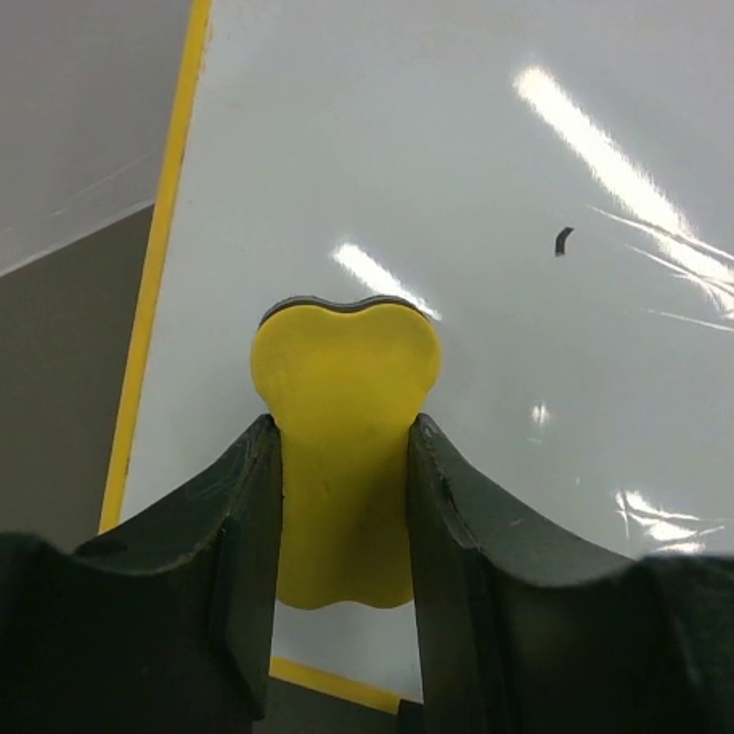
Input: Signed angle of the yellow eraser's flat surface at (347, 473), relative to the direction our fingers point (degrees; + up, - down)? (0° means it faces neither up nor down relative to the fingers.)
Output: 40
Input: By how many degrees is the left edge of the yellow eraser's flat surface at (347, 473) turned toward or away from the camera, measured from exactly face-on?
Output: toward the camera by 2 degrees
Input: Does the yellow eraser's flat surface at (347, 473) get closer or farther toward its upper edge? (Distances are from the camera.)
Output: closer
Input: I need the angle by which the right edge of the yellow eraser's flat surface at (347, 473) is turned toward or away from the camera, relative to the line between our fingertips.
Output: away from the camera by 2 degrees
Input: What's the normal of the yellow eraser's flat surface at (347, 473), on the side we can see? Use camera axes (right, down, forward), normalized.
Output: x=0.06, y=0.20, z=-0.98
